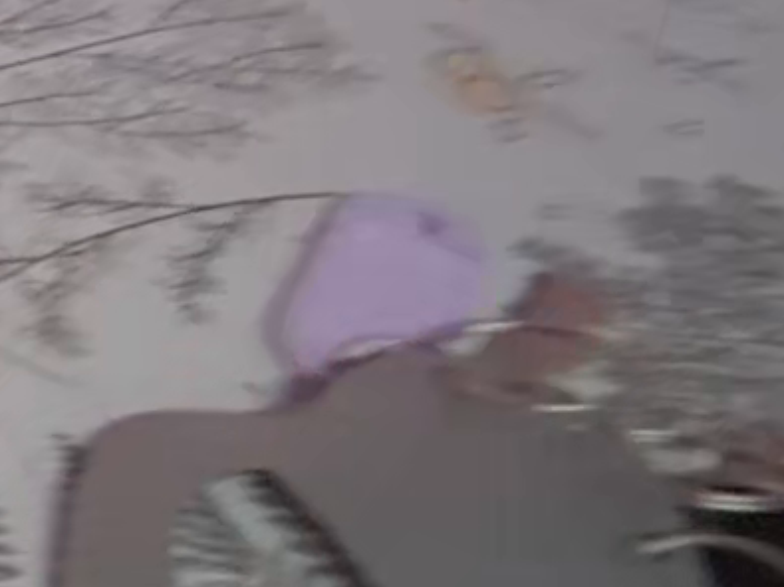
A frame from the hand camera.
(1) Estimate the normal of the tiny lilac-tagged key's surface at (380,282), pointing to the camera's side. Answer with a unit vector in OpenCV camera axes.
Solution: [0.38, -0.62, -0.69]
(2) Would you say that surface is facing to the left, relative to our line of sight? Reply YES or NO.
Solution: NO
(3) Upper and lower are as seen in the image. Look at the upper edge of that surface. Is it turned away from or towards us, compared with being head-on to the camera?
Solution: Away.
